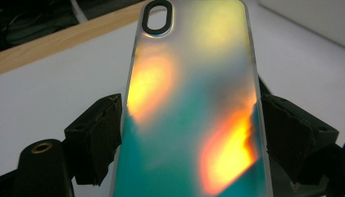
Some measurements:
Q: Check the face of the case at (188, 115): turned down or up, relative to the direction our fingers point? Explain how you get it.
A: Normal (right, down, forward): [-0.13, -0.19, -0.97]
Fingers: [0.01, -0.32, 0.95]
Result: Up.
